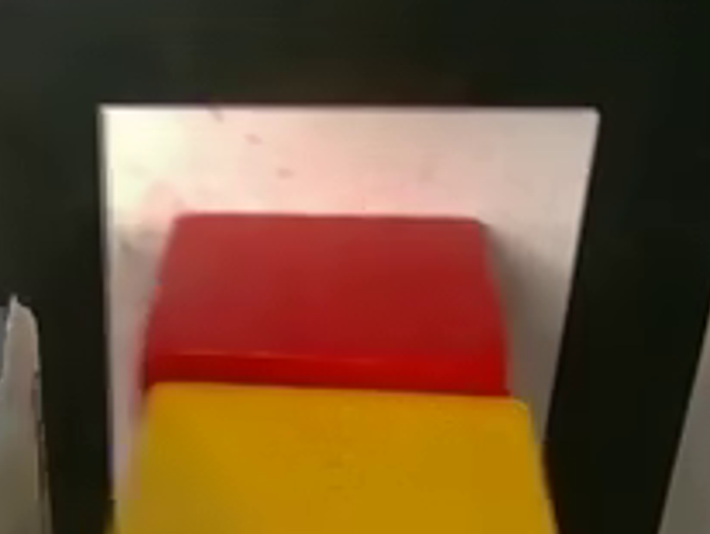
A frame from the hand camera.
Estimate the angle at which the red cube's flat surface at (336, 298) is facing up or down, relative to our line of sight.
64 degrees up
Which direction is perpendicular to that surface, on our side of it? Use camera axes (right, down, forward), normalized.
x=0.05, y=-0.90, z=-0.42
